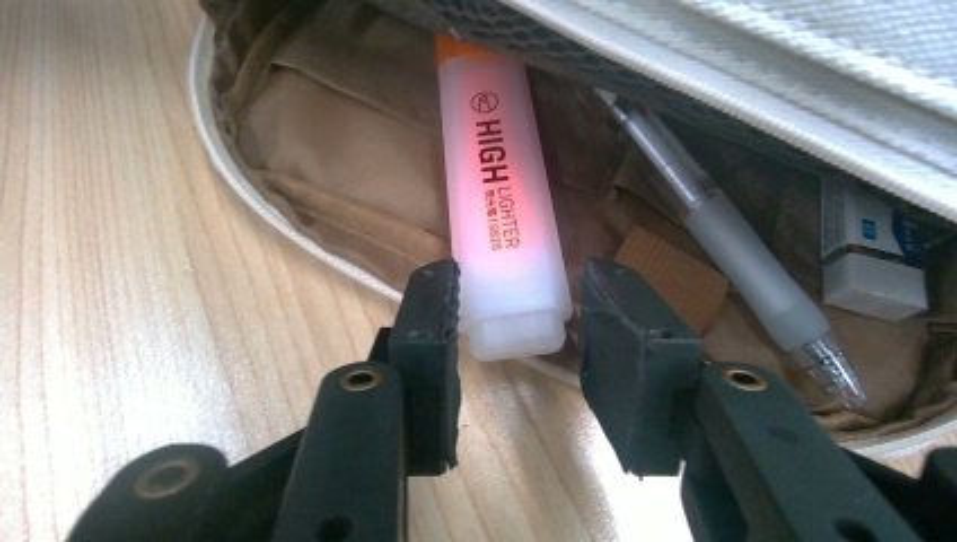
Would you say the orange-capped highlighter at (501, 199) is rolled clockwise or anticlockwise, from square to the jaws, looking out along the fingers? Anticlockwise
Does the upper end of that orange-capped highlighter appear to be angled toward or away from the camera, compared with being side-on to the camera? Away from the camera
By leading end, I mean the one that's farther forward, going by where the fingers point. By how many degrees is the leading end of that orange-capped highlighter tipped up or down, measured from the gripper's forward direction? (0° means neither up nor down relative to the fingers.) 49 degrees up
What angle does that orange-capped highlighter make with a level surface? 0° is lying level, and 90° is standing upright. 1 degree
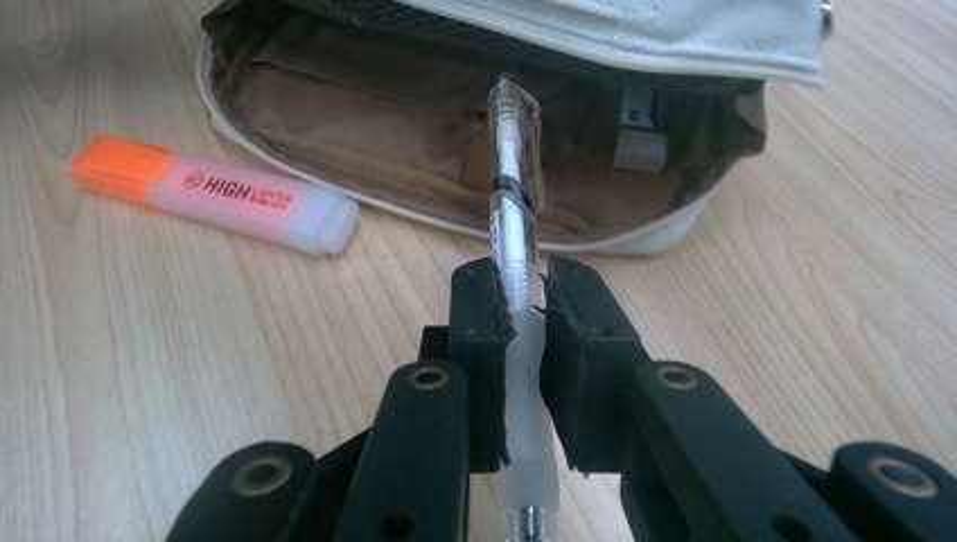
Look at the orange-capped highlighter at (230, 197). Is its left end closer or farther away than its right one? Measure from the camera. Farther away
